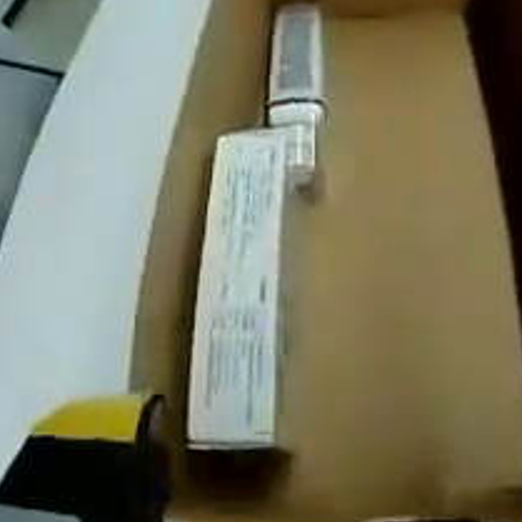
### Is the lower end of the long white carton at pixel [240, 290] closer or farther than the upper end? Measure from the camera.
closer

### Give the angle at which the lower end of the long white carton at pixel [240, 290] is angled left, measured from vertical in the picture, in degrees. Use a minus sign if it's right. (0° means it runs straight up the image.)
5

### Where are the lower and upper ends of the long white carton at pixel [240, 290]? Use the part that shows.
[229, 450] and [258, 129]

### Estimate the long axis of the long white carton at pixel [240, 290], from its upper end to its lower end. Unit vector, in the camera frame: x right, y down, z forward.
(-0.08, 0.91, -0.40)

